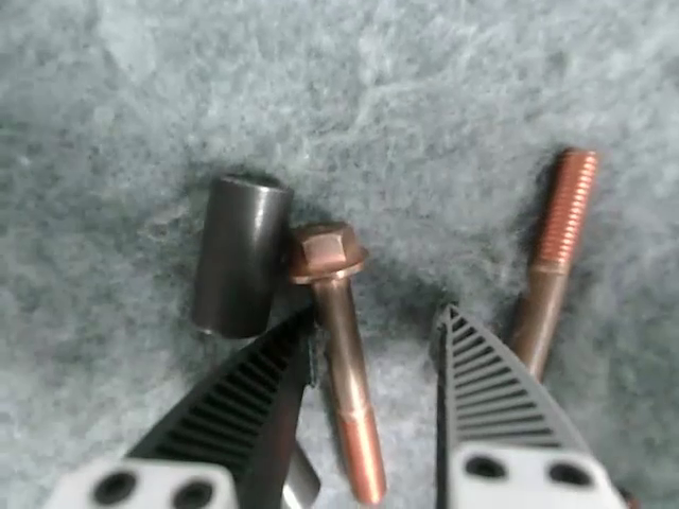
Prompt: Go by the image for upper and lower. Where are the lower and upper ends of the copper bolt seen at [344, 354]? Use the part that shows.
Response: [371, 504] and [321, 223]

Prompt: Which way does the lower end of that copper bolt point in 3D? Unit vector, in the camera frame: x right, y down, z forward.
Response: (0.16, 0.95, 0.28)

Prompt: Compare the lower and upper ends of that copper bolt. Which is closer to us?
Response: upper

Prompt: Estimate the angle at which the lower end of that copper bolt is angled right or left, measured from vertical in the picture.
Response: right by 10 degrees

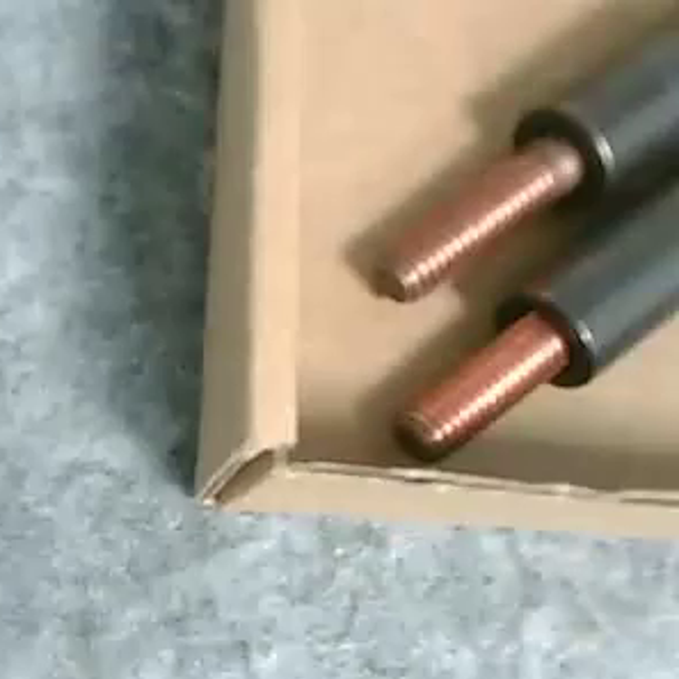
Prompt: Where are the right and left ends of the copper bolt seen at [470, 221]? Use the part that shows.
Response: [572, 147] and [376, 289]

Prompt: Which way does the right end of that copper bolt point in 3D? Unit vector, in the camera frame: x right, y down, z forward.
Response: (0.77, -0.56, 0.30)

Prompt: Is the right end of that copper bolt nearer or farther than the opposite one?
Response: farther

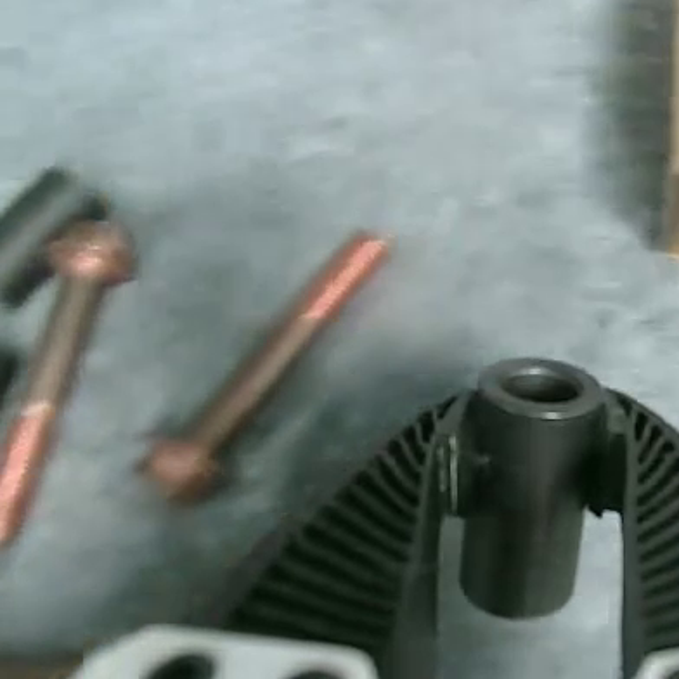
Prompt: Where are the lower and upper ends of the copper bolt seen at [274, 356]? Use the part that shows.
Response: [162, 493] and [374, 234]

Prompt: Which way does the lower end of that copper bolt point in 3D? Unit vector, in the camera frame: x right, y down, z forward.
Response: (-0.57, 0.77, -0.28)

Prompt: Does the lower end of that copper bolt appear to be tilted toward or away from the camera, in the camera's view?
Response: toward

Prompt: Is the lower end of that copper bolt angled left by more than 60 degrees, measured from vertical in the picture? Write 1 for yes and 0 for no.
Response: 0

